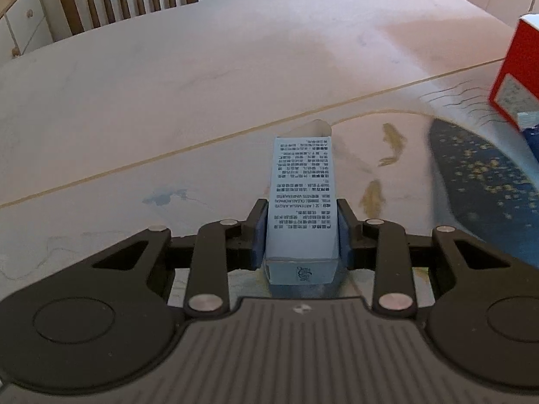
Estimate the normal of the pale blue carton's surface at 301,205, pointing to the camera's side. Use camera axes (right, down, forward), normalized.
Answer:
[-0.12, -0.47, -0.88]
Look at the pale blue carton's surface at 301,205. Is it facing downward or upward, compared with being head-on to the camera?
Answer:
upward
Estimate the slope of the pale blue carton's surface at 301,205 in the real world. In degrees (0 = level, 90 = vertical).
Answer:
5 deg
